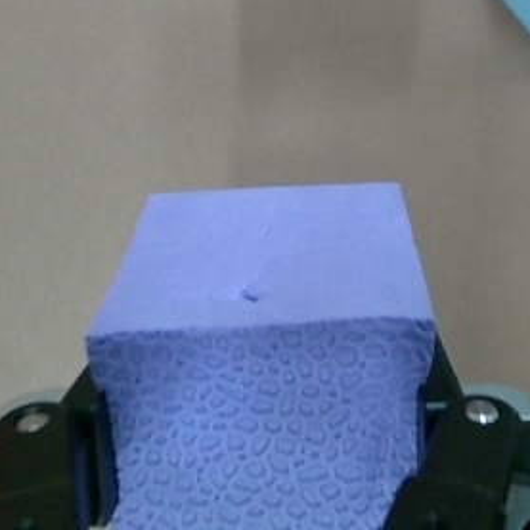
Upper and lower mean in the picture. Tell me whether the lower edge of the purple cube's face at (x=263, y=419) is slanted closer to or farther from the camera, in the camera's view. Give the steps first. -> Normal (right, down, forward): x=-0.07, y=0.27, z=-0.96
Result: Farther
